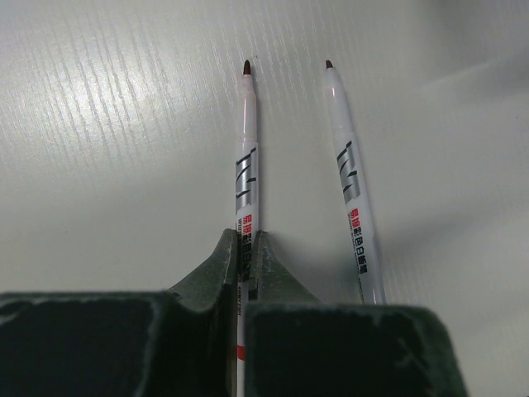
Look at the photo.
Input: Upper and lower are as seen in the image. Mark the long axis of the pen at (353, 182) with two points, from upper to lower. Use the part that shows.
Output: (330, 59) and (375, 304)
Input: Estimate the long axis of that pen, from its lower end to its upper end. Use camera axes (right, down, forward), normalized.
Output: x=-0.20, y=-0.98, z=-0.07
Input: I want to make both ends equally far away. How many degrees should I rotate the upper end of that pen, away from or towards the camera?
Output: turn it away from the camera by 5°
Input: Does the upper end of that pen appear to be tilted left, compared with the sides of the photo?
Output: yes
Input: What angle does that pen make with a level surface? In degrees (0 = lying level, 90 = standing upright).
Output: 1°
